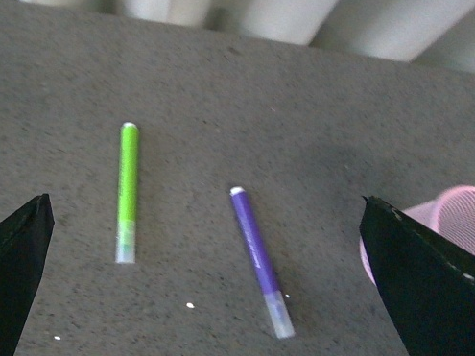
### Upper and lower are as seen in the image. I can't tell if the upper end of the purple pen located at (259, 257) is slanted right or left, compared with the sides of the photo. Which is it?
left

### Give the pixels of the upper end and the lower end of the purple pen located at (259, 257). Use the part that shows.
(235, 187) and (287, 337)

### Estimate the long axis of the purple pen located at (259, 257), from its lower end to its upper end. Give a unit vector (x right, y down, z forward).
(-0.31, -0.92, 0.25)

